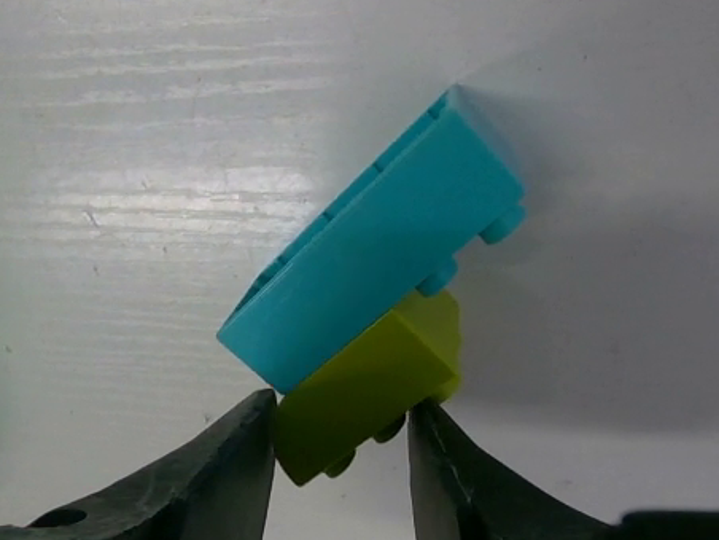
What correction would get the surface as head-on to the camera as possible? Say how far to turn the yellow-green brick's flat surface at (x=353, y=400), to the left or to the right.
Turn it right by 6°.
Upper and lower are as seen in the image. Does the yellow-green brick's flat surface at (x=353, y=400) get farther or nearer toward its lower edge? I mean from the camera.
Farther.
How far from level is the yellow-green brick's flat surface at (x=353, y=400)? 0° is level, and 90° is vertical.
5°.
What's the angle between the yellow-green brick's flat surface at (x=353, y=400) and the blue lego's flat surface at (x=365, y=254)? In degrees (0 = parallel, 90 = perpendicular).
4°.
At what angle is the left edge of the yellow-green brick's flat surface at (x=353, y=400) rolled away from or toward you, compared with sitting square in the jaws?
Away by 3°.
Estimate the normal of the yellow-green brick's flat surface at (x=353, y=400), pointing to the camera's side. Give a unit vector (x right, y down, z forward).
x=-0.07, y=0.40, z=-0.91
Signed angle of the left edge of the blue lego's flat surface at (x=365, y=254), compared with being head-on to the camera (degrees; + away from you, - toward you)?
6
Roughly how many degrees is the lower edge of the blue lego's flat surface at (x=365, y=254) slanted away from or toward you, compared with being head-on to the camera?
Away by 20°.
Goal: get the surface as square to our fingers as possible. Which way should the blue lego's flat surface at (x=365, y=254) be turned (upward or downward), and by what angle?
Turn it down by 24°.
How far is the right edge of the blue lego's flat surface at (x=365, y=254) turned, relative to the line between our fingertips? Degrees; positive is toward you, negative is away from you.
6
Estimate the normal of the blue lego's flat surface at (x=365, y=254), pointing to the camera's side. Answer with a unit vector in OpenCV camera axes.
x=-0.11, y=0.36, z=-0.93
